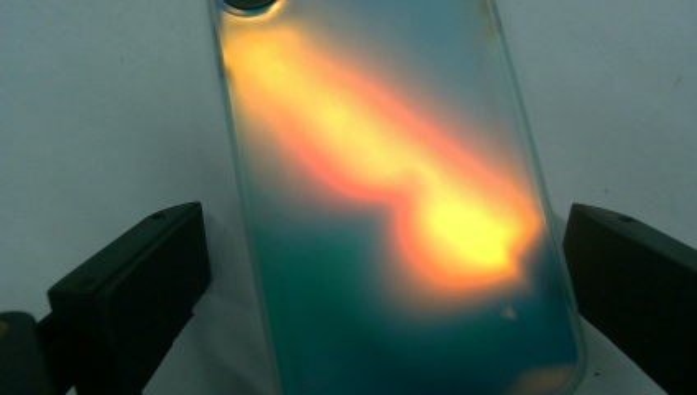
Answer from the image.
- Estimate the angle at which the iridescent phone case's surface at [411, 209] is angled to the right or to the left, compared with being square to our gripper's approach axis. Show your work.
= Normal (right, down, forward): x=-0.01, y=-0.12, z=-0.99
Fingers: x=-0.01, y=-0.31, z=0.95
Result: 1° left.
